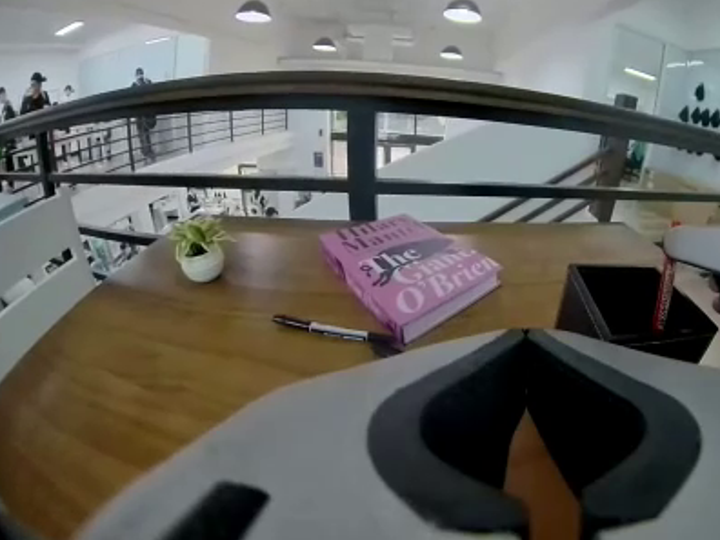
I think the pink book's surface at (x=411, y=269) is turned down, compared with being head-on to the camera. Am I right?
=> No.
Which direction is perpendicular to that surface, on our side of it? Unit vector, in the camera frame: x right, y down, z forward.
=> (-0.13, -0.83, -0.54)
